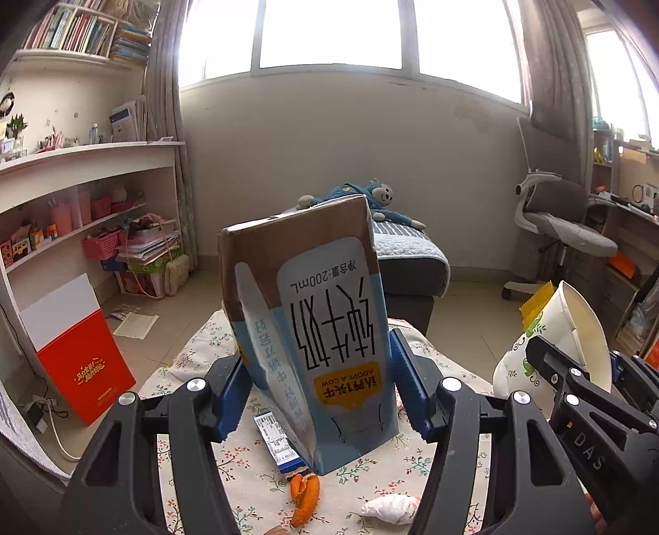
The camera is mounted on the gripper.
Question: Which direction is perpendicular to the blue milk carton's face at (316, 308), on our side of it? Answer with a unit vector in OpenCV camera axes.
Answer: [0.33, 0.10, -0.94]

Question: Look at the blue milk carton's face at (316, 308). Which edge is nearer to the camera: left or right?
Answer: the left edge

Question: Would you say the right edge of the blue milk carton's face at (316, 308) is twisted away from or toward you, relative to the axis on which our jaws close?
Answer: away from me

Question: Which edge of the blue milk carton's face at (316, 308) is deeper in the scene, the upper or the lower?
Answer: the lower edge

